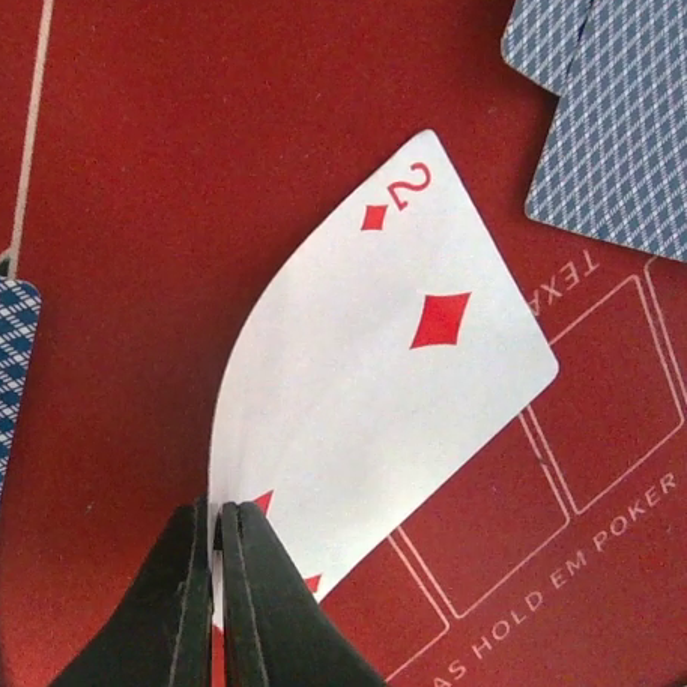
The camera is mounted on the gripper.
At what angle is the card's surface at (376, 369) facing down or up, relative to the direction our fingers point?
Up by 12°.
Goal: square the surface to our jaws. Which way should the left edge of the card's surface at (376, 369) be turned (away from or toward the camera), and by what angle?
Turn it away from the camera by 19°.
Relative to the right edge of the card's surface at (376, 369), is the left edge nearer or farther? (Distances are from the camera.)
Nearer.
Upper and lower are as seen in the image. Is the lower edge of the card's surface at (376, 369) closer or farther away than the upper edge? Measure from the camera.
Farther away.
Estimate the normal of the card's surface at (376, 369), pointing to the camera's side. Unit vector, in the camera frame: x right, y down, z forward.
x=0.52, y=0.24, z=-0.82
